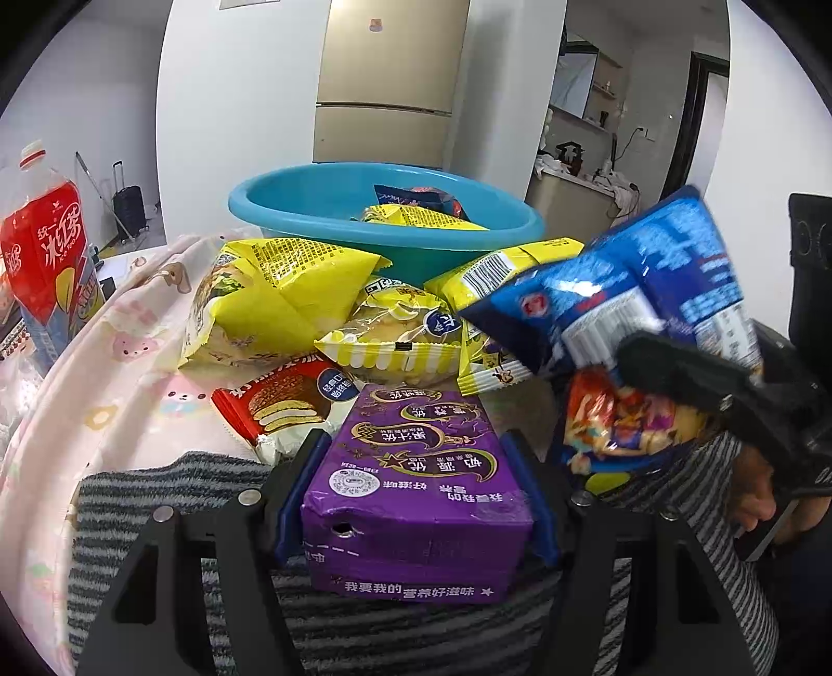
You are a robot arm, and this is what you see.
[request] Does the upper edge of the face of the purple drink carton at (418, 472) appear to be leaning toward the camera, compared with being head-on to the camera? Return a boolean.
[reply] False
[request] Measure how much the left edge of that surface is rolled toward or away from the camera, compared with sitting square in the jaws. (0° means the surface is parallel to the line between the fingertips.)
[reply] Toward the camera by 5 deg.
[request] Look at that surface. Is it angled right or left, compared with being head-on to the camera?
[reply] Right.
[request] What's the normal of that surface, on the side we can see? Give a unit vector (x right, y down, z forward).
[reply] [0.09, -0.98, -0.17]
